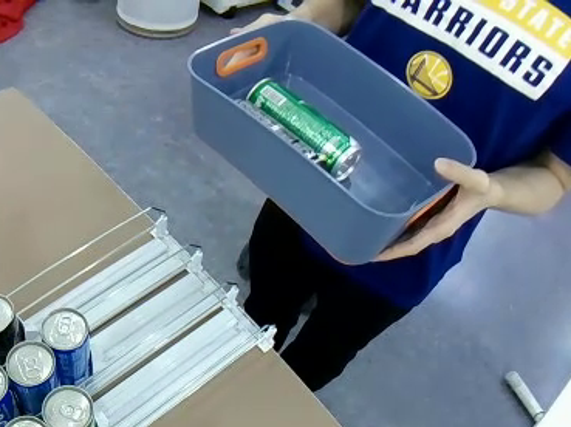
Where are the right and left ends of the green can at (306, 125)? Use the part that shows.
(356, 167) and (254, 85)
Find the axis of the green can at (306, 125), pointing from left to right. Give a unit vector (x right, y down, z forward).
[0.70, 0.65, -0.29]
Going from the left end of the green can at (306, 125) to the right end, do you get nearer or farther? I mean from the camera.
nearer
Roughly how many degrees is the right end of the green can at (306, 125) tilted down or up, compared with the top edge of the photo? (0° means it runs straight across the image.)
down by 39 deg
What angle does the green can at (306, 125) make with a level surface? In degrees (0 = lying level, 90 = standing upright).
0 deg
